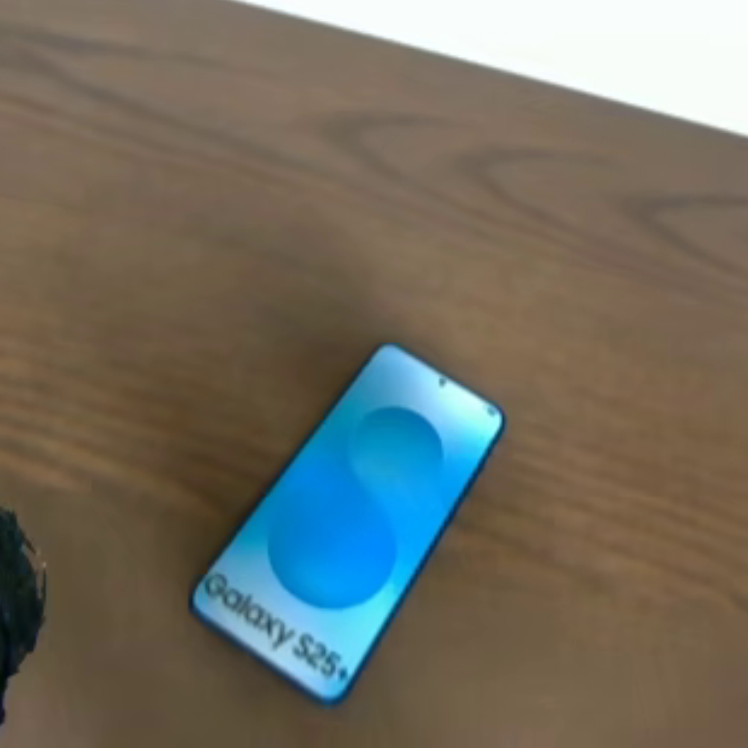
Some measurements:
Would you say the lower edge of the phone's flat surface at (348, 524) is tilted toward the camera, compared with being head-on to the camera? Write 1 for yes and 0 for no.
1
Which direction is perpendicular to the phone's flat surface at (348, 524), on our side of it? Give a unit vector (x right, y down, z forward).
[0.18, -0.48, -0.86]
